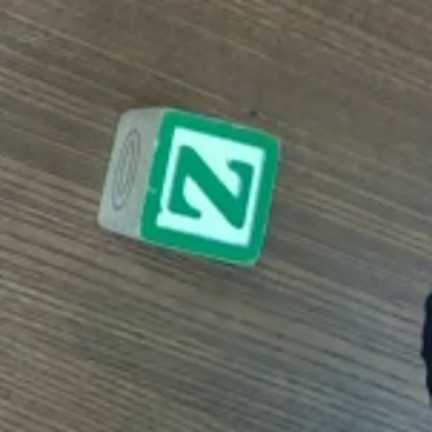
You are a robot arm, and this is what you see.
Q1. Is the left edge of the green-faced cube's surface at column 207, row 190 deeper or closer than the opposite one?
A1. Closer

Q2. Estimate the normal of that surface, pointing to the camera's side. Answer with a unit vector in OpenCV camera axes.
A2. x=0.34, y=0.05, z=-0.94

